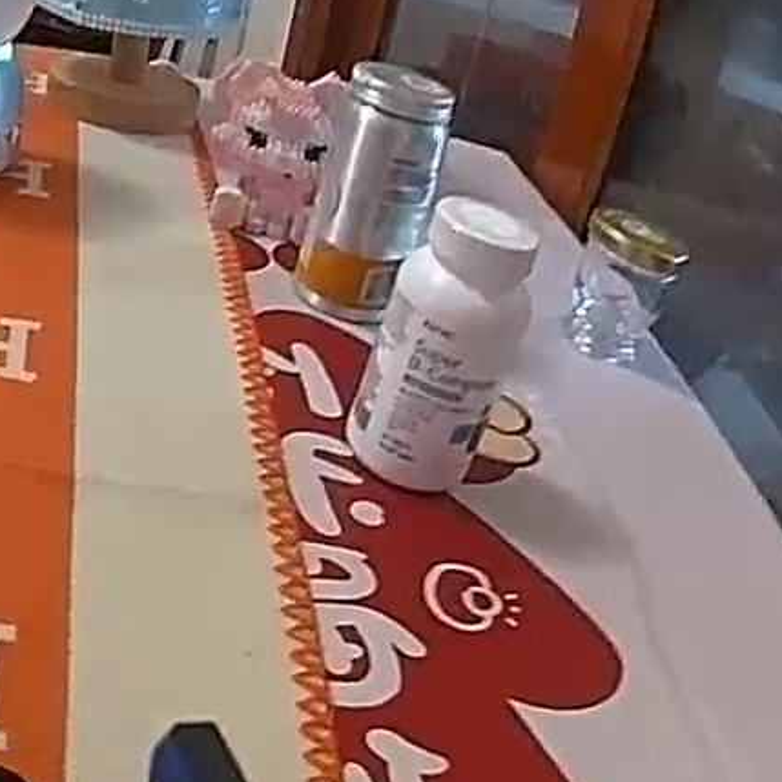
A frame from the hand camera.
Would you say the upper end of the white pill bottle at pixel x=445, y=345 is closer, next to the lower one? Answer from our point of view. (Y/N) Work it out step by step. Ends: upper x=490, y=204; lower x=395, y=484
Axis, lower to upper (right, down, forward): x=0.31, y=-0.88, z=-0.37
Result: Y
